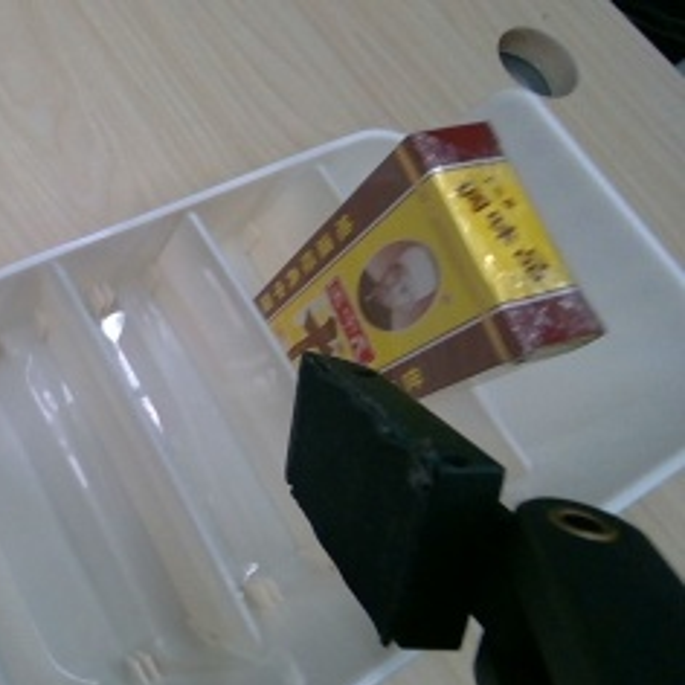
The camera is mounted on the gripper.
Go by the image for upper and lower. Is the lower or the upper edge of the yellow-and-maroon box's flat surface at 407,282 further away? The lower edge
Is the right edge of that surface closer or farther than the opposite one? Closer
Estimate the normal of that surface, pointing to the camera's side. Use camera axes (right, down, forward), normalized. [-0.79, 0.21, -0.58]
